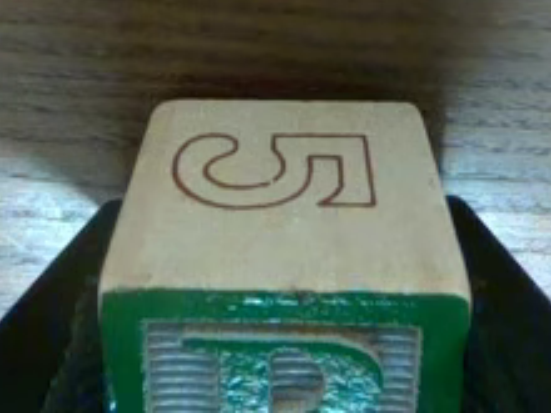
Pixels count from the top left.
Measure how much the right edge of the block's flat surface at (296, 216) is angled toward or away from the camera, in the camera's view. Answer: 2° away from the camera
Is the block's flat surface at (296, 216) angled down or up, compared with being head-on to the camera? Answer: Up
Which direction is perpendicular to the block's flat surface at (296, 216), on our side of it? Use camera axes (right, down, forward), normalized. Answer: [0.01, -0.71, -0.70]
